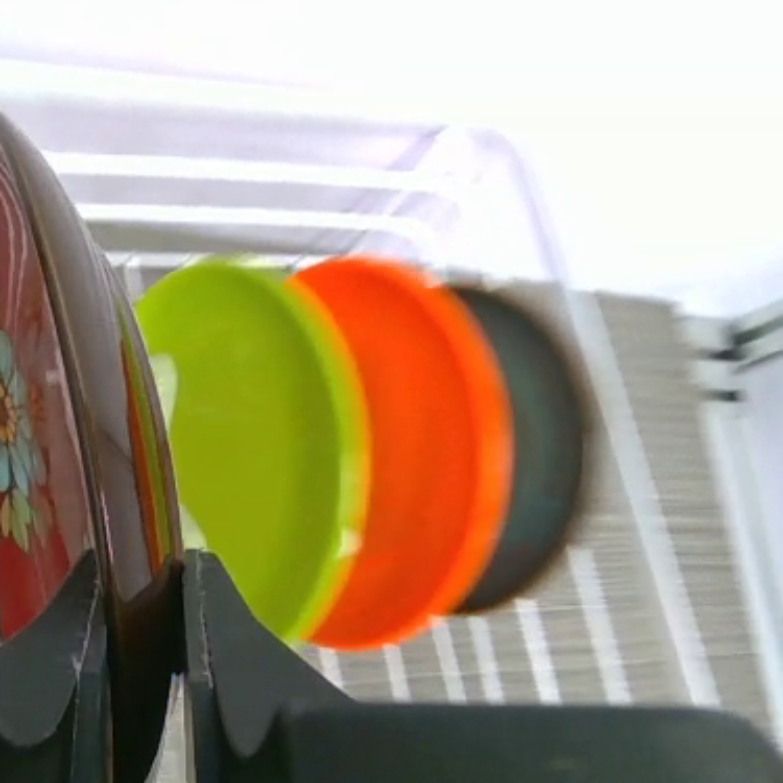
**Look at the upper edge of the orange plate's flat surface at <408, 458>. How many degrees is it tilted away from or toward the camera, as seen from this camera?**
away from the camera by 5 degrees

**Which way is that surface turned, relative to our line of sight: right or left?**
left

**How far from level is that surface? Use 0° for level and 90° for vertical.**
77 degrees

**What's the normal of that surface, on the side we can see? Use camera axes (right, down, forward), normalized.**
[-0.68, -0.11, -0.73]

